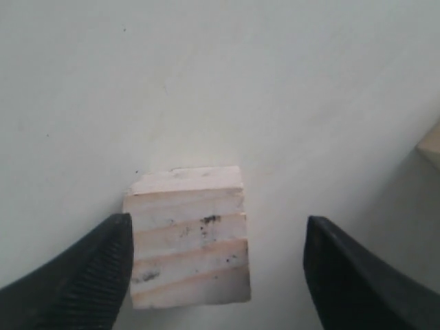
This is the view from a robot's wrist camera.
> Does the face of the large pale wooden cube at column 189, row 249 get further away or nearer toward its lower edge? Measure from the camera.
Further away.
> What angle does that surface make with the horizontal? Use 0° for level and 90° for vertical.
1°.
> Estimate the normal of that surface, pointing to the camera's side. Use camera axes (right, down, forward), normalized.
(0.00, 0.16, -0.99)
